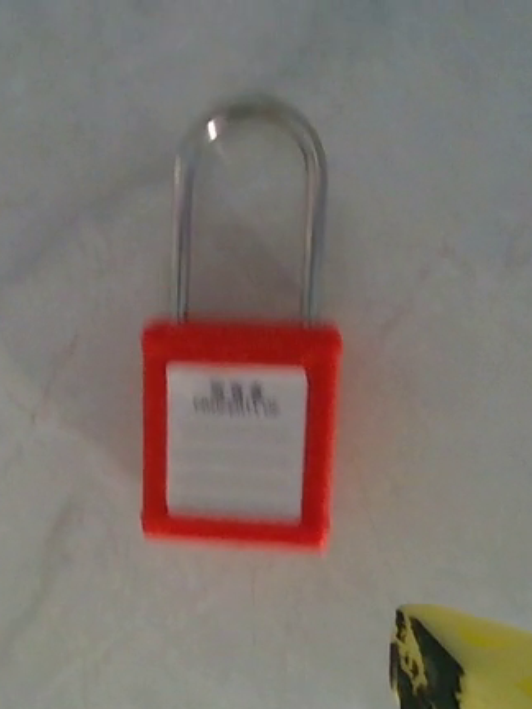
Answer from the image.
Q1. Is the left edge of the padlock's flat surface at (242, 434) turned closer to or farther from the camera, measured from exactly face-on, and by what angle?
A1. 2° farther.

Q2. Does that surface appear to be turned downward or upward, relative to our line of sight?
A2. Down.

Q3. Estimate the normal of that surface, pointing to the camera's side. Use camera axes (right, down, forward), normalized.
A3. (0.00, 0.18, -0.98)

